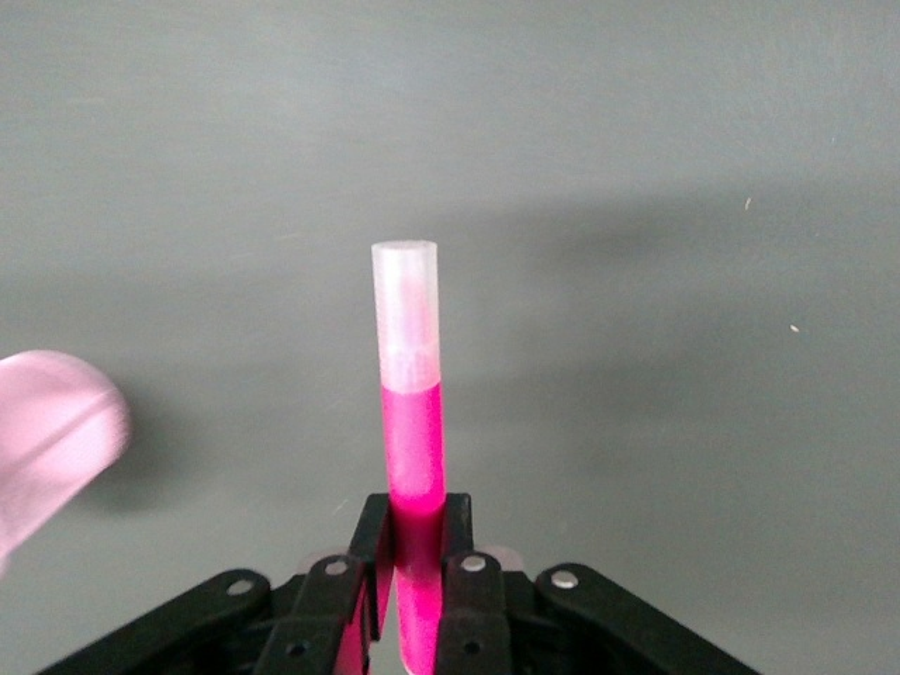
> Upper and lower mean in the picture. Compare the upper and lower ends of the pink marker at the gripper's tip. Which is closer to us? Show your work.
Ends: lower (424, 674); upper (406, 241)
Axis, upper to lower (right, down, forward): [0.02, 0.96, 0.28]
Result: upper
